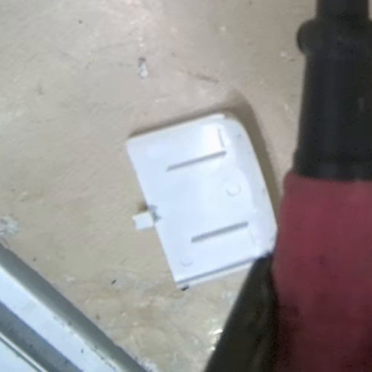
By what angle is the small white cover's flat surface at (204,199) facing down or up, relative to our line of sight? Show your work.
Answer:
Normal (right, down, forward): (-0.16, 0.55, -0.82)
Result: 35° down
